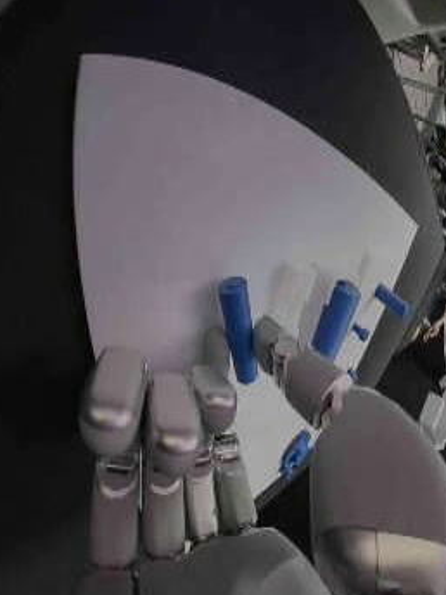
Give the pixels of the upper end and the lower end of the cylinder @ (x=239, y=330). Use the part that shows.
(x=230, y=277) and (x=248, y=383)
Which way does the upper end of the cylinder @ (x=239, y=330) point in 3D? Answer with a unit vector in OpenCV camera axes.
(-0.20, -0.84, -0.51)
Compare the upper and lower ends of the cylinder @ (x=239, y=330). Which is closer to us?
the upper end
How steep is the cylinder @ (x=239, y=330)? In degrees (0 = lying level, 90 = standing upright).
4 degrees
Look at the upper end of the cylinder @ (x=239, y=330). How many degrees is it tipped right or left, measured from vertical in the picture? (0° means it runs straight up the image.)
9 degrees left
